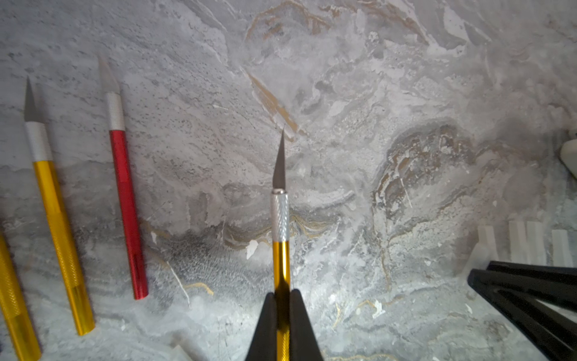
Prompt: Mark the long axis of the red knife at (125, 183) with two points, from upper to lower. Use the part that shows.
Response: (107, 58) and (141, 299)

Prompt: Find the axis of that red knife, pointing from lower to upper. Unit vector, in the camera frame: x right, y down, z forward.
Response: x=-0.09, y=-0.99, z=-0.06

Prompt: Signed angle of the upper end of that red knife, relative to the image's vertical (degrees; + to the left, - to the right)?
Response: 8

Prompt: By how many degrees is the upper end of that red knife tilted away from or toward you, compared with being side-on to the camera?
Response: 0°

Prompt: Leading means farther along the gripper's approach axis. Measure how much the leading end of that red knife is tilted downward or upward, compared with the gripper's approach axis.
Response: upward by 67°

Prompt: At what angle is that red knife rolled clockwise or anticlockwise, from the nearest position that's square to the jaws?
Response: anticlockwise by 5°

